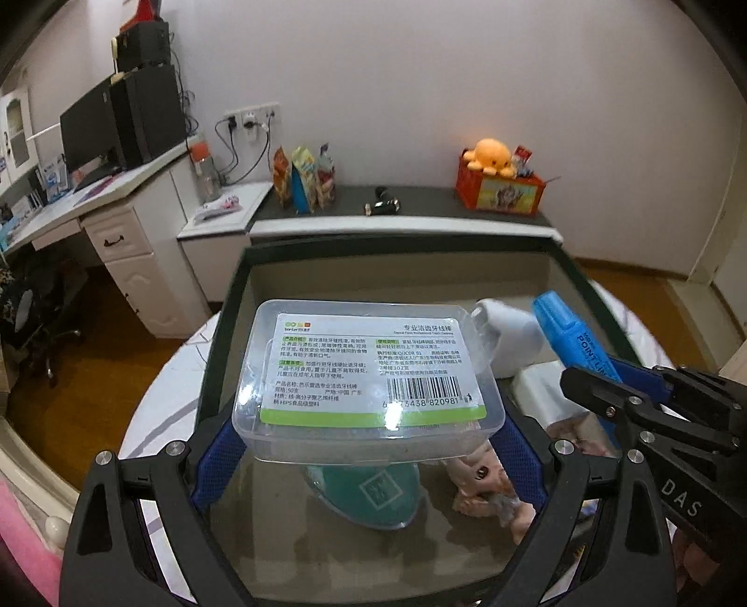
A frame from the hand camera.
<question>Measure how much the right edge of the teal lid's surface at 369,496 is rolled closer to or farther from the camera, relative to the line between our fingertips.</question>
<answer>3° farther from the camera</answer>
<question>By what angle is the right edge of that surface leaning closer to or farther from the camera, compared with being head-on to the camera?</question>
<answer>5° farther from the camera</answer>
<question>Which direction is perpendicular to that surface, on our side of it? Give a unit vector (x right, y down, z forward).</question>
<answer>[0.09, -0.61, -0.79]</answer>
